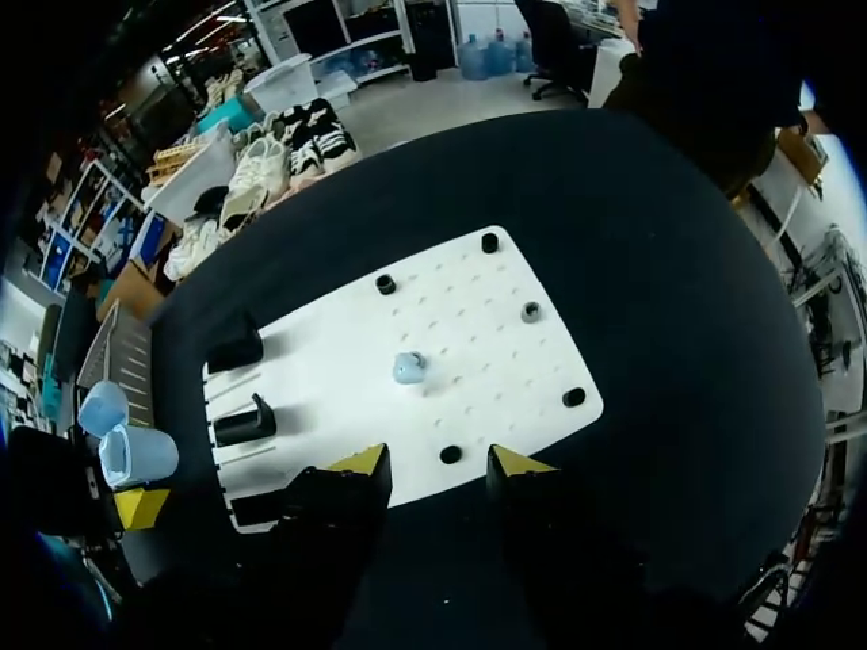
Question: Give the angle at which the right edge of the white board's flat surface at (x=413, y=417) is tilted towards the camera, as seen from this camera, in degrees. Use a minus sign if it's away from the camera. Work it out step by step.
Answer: Normal (right, down, forward): (-0.14, -0.36, -0.92)
Result: 12

